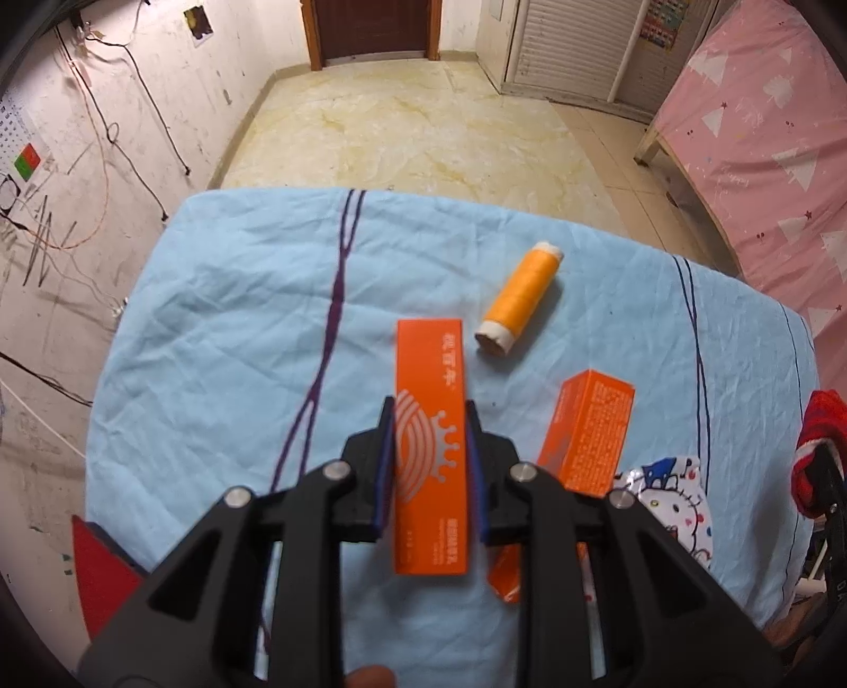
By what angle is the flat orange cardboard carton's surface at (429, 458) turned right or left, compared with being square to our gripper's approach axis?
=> 0 deg
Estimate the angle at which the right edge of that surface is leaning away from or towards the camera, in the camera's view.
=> Away by 1 deg
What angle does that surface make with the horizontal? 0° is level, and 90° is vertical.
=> 2 deg
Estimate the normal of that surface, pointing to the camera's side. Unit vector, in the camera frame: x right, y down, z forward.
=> (0.00, -0.34, -0.94)
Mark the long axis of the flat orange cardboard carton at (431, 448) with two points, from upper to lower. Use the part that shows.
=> (431, 318) and (432, 576)
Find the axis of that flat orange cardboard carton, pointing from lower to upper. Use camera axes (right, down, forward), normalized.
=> (0.00, -0.94, 0.34)
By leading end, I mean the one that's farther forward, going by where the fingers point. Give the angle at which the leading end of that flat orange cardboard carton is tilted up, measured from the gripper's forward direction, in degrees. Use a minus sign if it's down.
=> 53
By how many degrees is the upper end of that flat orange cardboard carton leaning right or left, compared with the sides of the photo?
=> 0 deg
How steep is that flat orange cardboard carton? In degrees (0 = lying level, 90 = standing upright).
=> 1 deg
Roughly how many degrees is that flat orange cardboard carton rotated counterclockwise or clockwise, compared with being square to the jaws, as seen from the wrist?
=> 0 deg
